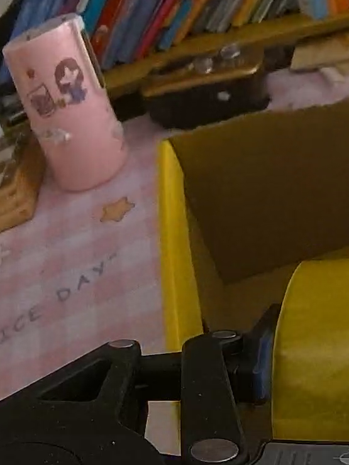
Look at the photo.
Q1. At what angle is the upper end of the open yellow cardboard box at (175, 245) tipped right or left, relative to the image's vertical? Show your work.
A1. Ends: upper (170, 140); lower (186, 349)
Result: 4 deg left

